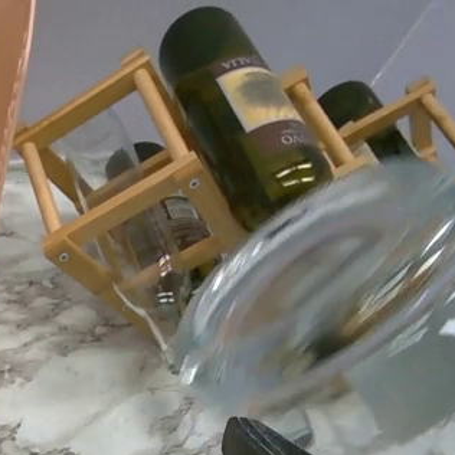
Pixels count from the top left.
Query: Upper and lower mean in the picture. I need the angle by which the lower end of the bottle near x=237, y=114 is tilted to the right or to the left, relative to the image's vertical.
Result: 32° to the right.
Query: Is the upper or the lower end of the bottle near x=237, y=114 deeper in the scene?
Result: The upper end.
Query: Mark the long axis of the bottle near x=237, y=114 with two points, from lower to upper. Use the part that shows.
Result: x=294, y=204 and x=177, y=18
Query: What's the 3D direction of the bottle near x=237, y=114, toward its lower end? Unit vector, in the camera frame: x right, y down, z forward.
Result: x=0.42, y=0.74, z=-0.52
